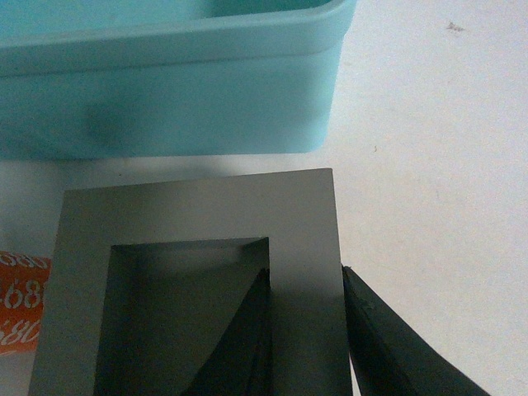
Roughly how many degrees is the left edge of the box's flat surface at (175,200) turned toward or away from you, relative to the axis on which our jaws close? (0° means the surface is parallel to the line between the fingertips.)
8° away

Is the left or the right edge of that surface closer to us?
right

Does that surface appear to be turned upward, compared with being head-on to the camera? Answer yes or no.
yes

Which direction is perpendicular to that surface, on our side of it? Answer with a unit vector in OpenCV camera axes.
(-0.13, -0.30, -0.94)

